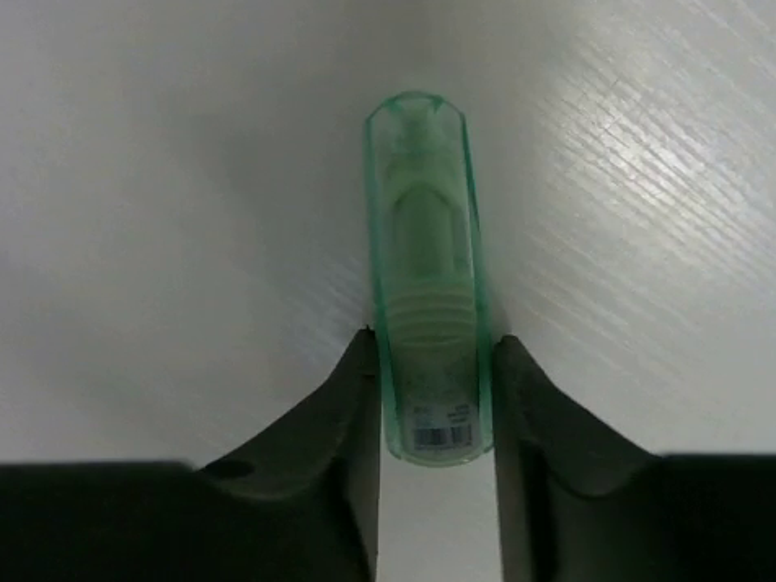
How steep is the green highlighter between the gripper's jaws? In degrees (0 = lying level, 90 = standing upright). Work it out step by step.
Ends: lower (446, 465); upper (414, 91)
Axis, upper to lower (right, down, forward): x=0.10, y=0.97, z=0.22
Up: x=-0.12, y=0.44, z=-0.89
Result: 13 degrees
